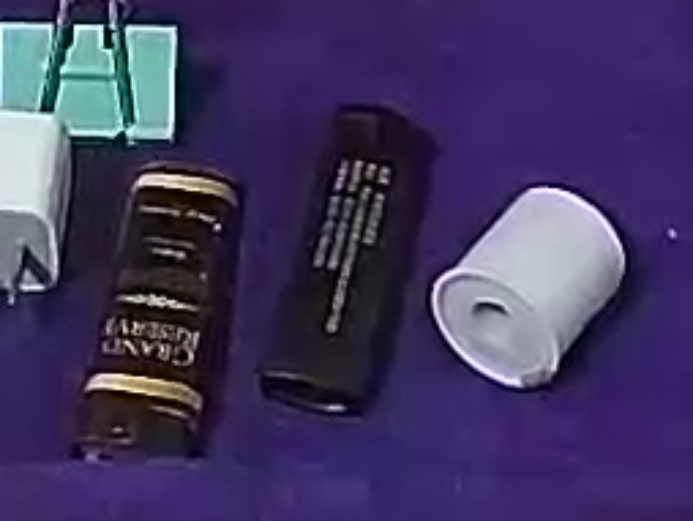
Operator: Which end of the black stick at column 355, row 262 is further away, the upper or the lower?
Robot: upper
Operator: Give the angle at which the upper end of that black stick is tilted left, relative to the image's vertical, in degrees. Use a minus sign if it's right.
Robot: -13
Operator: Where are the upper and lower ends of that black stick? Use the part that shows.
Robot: column 390, row 108 and column 319, row 415
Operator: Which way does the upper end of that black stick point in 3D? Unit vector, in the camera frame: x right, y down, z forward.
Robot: x=0.18, y=-0.76, z=0.63
